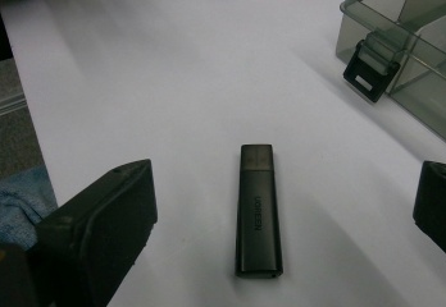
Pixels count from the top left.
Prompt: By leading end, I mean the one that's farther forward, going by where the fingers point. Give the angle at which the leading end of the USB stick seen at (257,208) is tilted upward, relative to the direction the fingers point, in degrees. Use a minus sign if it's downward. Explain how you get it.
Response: Ends: upper (255,144); lower (260,278)
Axis, lower to upper (right, down, forward): x=0.03, y=-0.81, z=0.59
Fingers: x=0.12, y=-0.31, z=0.94
Result: 36

